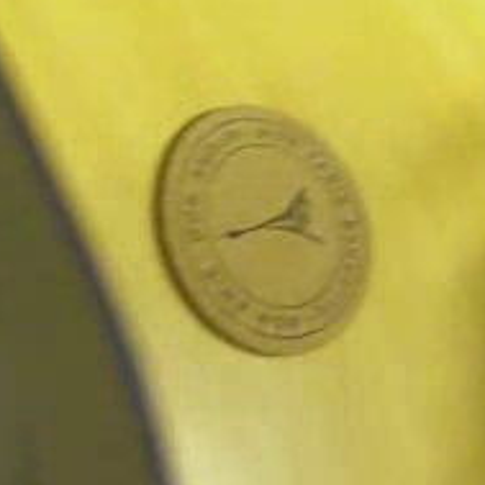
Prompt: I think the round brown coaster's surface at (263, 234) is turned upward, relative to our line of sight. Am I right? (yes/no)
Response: yes

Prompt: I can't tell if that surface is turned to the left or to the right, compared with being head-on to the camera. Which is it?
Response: right

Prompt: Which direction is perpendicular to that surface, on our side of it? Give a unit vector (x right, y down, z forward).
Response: [0.59, -0.26, -0.76]

